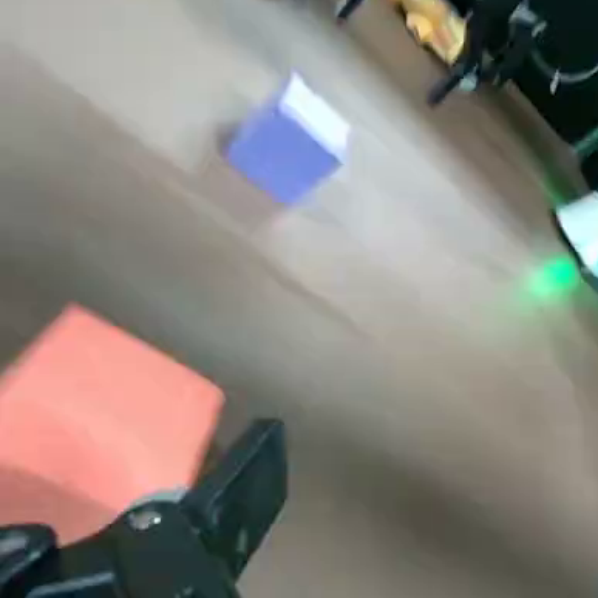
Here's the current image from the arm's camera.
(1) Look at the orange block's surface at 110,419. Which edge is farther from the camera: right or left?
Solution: right
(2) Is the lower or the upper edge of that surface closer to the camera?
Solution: lower
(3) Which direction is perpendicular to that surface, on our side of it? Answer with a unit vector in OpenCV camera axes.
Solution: [0.60, -0.51, -0.61]
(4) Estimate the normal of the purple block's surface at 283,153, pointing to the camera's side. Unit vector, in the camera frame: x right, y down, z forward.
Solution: [-0.22, 0.68, -0.70]
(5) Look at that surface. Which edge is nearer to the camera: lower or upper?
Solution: upper
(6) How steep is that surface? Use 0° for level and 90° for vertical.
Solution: 86 degrees
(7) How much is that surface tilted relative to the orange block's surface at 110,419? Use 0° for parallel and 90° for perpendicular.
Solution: 87 degrees
